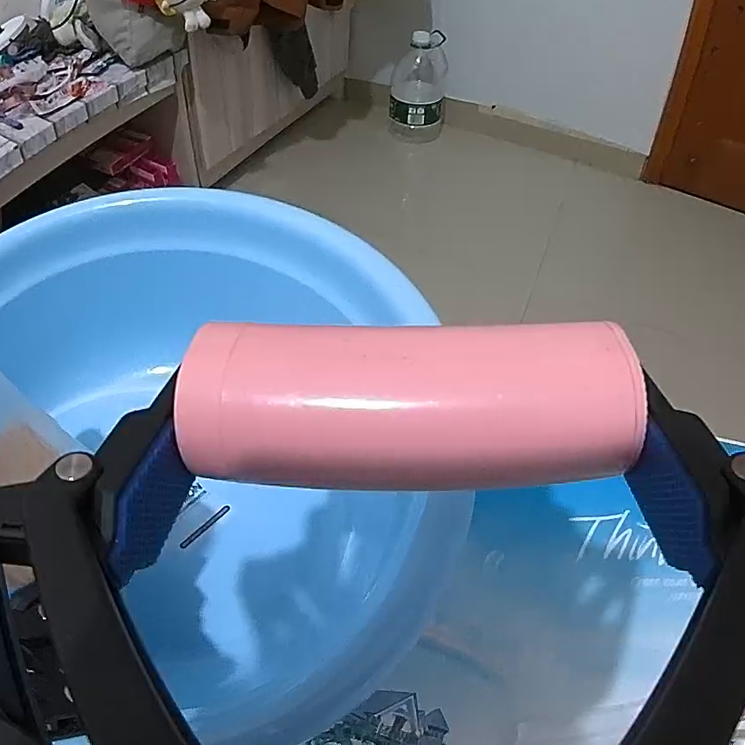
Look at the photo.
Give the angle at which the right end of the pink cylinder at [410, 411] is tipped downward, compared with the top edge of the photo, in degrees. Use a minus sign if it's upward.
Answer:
1
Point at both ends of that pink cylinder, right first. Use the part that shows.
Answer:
[645, 401] and [175, 394]
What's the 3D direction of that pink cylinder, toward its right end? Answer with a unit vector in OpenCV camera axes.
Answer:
[1.00, 0.03, -0.05]
